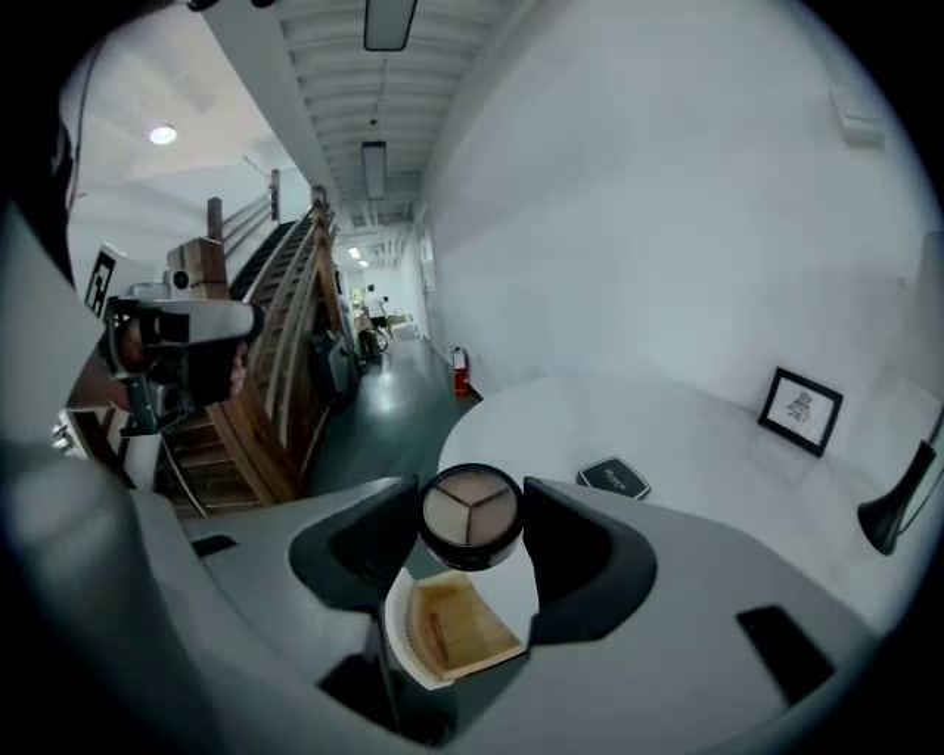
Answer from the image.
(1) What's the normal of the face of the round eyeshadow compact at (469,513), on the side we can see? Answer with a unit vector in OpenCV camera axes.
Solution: x=-0.02, y=-0.66, z=-0.76
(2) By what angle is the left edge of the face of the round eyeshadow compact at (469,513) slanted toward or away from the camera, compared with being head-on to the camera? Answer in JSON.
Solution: {"direction": "away", "degrees": 2}
